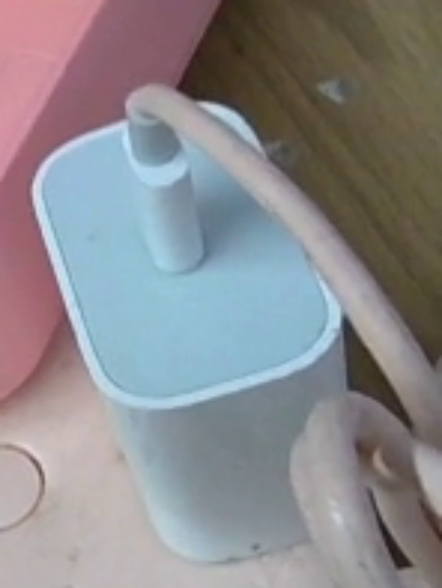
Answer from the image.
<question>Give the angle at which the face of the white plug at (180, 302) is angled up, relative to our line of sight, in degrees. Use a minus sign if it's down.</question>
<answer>33</answer>
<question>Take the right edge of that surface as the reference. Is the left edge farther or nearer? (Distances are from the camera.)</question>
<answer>Farther</answer>
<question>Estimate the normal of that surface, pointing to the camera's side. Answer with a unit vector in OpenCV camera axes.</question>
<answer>(-0.16, -0.53, -0.83)</answer>
